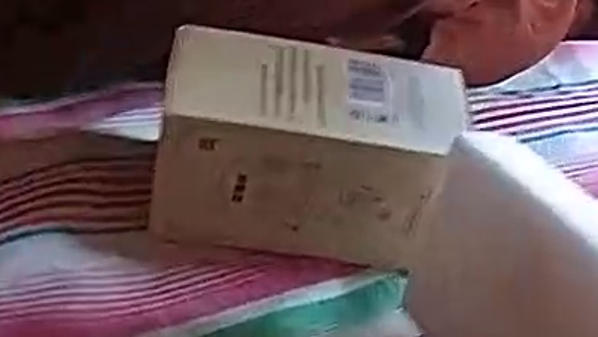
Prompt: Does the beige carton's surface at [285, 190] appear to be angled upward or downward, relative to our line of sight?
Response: down

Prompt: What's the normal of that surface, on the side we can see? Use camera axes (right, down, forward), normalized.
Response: (0.01, 0.63, -0.78)

